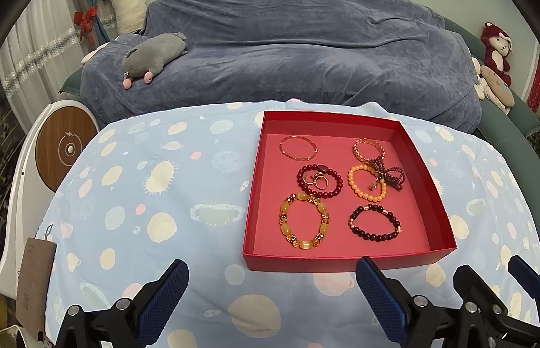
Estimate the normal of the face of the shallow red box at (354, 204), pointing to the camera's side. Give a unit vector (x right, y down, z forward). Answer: (-0.05, -0.67, -0.74)
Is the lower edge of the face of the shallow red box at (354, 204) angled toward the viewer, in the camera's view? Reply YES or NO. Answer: YES
